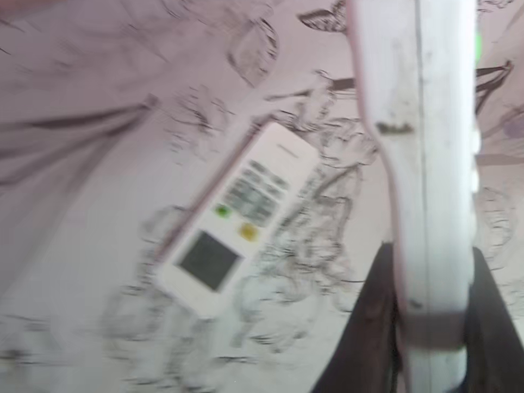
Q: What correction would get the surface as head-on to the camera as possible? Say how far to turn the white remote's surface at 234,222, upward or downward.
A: Turn it 2 degrees downward
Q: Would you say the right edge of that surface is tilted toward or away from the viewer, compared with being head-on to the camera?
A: Toward the viewer
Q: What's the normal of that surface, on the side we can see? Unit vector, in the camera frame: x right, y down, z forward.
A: x=-0.20, y=-0.09, z=-0.97
